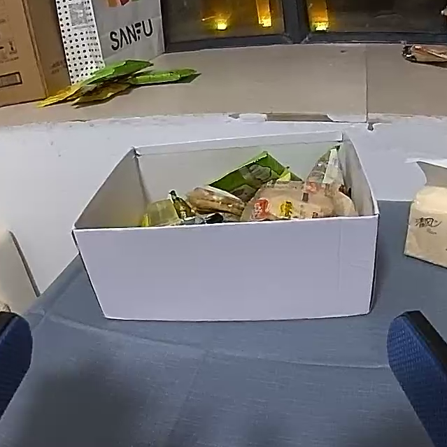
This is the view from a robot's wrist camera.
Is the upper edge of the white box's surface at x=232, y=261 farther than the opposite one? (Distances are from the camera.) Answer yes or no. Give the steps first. Normal (right, down, forward): [-0.10, 0.56, -0.82]
Result: No
